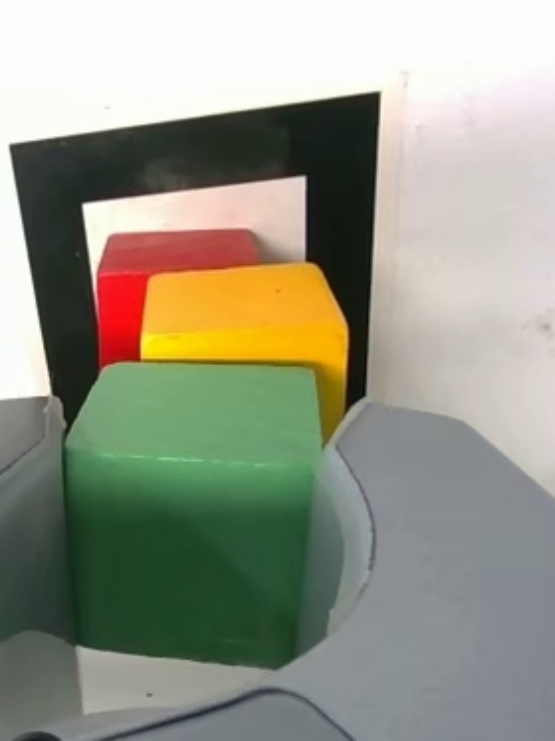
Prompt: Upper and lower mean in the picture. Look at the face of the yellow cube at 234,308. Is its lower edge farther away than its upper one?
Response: No

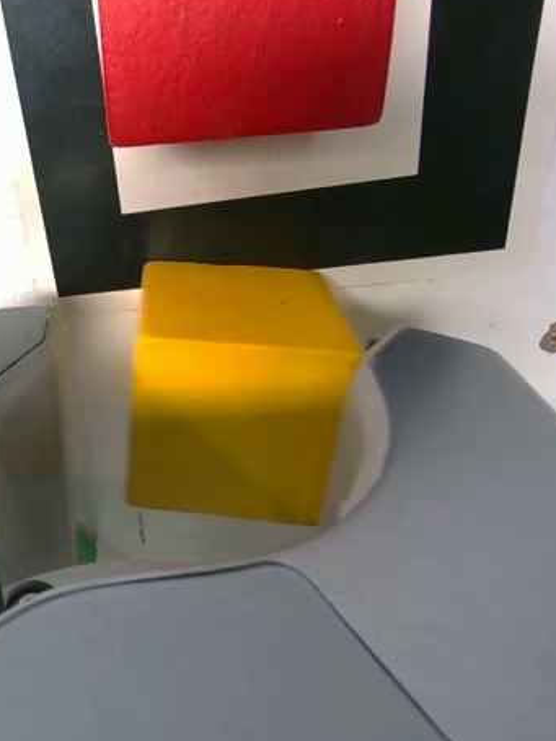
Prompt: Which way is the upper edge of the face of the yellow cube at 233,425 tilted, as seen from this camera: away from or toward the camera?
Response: Toward

